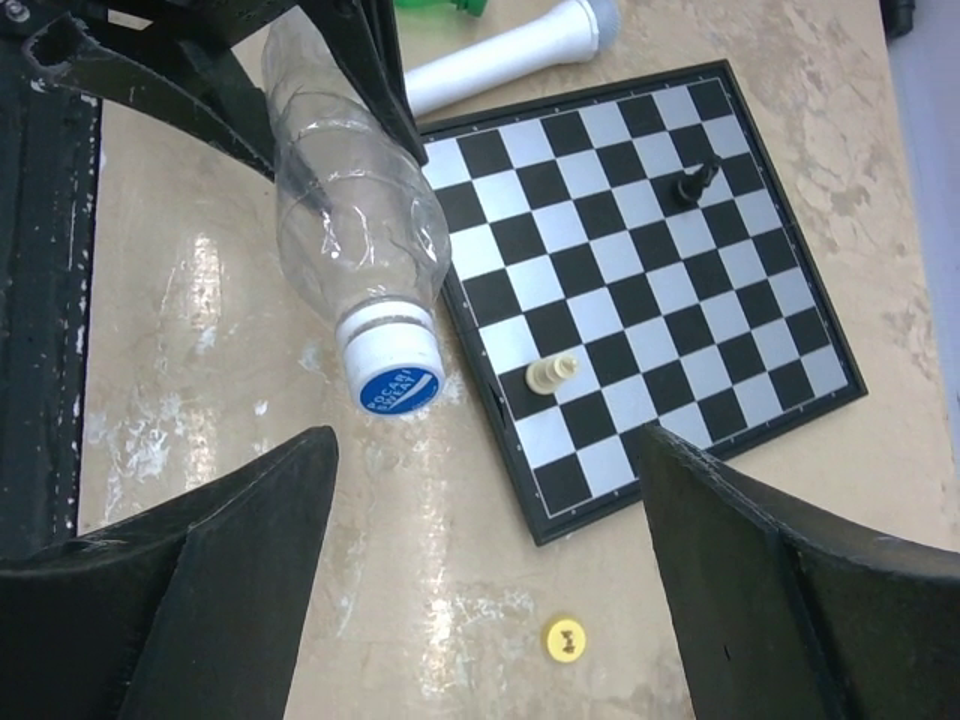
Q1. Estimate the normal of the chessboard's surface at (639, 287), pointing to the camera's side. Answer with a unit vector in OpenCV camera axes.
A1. [0.21, -0.17, -0.96]

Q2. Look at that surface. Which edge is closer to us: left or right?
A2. Left.

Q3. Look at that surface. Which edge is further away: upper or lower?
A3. Upper.

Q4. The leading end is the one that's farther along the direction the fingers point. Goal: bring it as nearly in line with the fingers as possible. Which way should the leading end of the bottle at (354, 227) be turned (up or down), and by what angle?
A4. Turn it down by 17°.

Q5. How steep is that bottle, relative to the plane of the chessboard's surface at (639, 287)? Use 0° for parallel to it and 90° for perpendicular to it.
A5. 17°.

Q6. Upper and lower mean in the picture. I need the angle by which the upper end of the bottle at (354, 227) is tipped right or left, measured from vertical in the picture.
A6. Left by 17°.

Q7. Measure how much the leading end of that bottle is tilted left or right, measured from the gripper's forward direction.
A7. Left by 20°.

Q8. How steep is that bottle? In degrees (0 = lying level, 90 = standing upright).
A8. 17°.

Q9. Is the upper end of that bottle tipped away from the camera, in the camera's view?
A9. Yes.

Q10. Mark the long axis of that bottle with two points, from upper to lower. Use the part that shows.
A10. (288, 9) and (410, 409)

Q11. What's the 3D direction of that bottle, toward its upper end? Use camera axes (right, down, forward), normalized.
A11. [-0.32, -0.87, 0.38]

